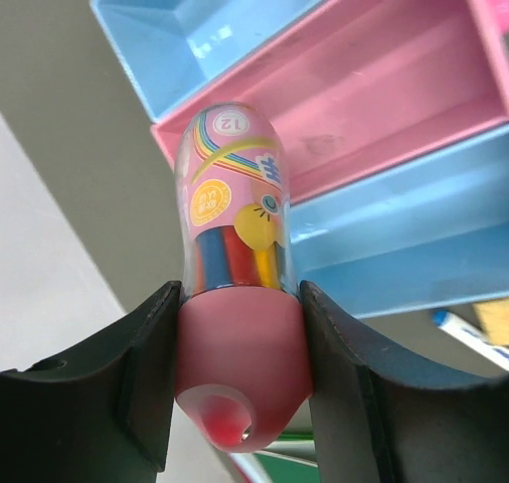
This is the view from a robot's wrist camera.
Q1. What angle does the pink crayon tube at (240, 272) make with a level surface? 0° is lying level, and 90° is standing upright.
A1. 47 deg.

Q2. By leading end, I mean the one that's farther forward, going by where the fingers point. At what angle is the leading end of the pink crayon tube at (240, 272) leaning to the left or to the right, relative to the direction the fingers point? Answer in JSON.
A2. {"direction": "left", "degrees": 4}

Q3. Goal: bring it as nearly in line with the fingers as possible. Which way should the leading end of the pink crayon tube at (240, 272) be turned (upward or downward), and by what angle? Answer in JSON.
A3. {"turn": "down", "degrees": 8}

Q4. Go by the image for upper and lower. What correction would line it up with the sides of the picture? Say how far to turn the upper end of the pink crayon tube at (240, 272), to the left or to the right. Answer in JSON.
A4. {"turn": "right", "degrees": 4}

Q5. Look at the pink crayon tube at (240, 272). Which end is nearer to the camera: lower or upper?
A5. The lower end.

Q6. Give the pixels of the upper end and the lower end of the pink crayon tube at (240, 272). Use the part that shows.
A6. (228, 103) and (253, 451)

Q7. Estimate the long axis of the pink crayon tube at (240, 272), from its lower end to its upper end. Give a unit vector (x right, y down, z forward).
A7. (-0.08, -0.84, 0.53)

